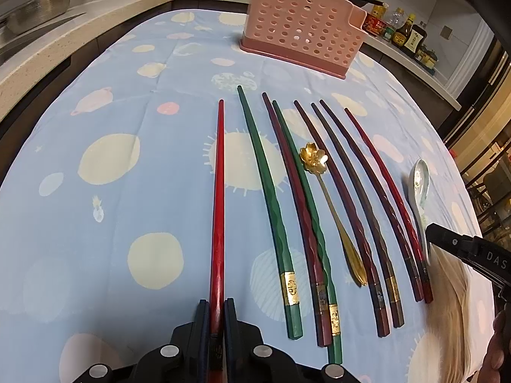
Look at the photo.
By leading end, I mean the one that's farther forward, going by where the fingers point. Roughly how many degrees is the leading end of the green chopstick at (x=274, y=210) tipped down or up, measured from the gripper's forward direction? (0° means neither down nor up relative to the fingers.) Up by 53°
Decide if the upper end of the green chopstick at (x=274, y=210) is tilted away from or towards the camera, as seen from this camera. Away
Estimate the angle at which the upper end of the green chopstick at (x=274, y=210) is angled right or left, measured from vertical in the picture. Left by 13°
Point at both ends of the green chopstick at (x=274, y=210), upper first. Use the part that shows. (x=238, y=86) and (x=296, y=339)
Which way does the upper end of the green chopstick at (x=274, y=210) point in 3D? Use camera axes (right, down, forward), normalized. (-0.17, -0.82, 0.54)
